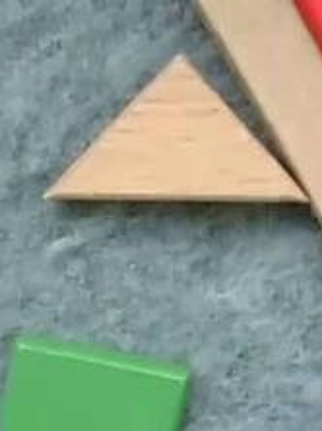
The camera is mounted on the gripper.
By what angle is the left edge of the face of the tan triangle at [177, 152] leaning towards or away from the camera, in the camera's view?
2 degrees towards
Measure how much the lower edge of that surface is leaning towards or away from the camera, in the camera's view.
1 degree away
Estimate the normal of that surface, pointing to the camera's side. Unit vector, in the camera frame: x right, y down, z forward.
[0.02, 0.08, -1.00]
